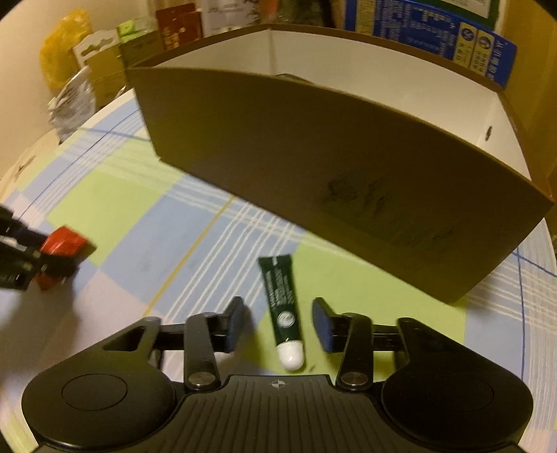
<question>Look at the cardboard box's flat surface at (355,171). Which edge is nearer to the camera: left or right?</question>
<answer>the right edge</answer>
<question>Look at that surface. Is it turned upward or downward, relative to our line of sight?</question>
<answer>downward</answer>
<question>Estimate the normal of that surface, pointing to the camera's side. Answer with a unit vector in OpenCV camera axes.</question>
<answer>(-0.55, 0.67, -0.50)</answer>
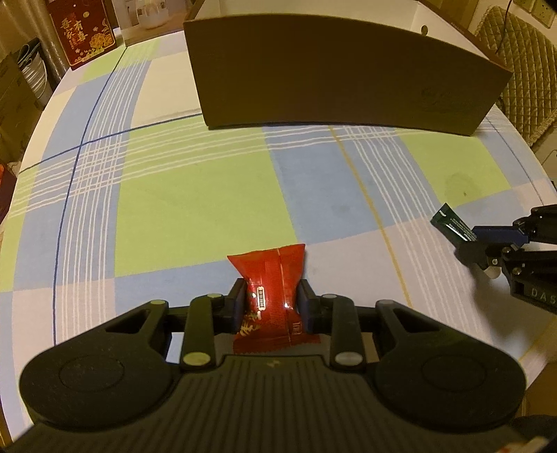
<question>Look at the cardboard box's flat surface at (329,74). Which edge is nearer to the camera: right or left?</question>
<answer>the left edge</answer>
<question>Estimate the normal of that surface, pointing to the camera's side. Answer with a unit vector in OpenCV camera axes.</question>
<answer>(0.08, 0.91, -0.40)</answer>
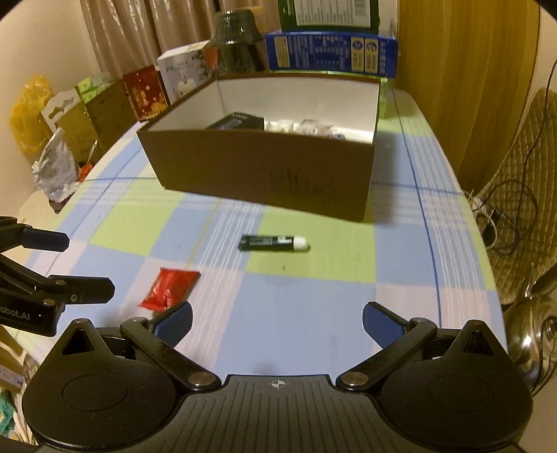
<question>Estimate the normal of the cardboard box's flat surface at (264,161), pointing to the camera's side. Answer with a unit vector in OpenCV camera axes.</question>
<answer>(-0.34, 0.74, -0.58)</answer>
